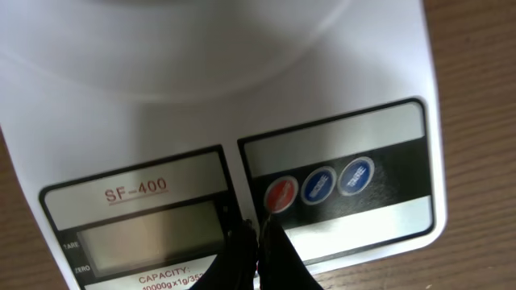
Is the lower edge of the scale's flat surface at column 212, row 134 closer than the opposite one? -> No.
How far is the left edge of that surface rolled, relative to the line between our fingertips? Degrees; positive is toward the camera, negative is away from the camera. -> 3
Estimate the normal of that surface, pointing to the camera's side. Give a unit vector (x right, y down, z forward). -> (0.04, 0.19, -0.98)
